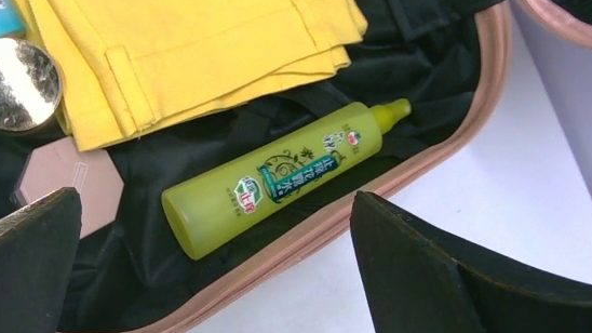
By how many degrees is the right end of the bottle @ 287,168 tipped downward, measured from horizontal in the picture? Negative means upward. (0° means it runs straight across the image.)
-29

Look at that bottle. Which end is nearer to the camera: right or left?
The left end

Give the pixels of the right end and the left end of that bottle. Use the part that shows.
408,102 and 172,230

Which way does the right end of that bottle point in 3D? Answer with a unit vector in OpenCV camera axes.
x=0.76, y=-0.42, z=0.49

